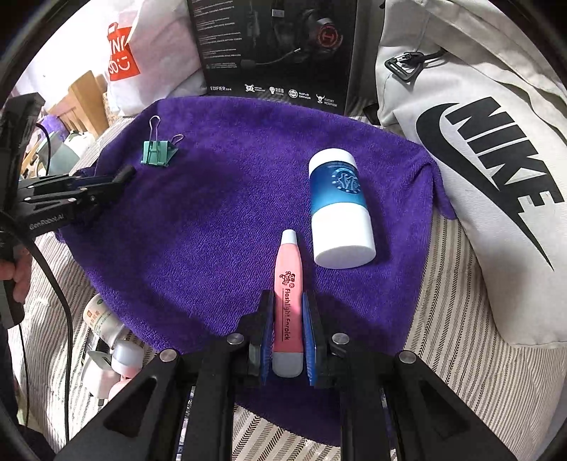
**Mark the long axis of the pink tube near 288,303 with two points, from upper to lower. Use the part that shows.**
290,229 and 286,377

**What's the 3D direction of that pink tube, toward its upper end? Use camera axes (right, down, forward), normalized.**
(0.03, -0.86, 0.51)

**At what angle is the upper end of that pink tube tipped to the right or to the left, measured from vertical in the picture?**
1° right

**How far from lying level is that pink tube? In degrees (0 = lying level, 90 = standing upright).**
3°

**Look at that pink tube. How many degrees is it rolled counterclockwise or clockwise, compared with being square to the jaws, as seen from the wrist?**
2° CW

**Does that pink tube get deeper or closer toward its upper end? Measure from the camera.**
deeper

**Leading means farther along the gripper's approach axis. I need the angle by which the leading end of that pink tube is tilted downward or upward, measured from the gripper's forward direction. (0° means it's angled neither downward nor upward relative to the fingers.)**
47° up

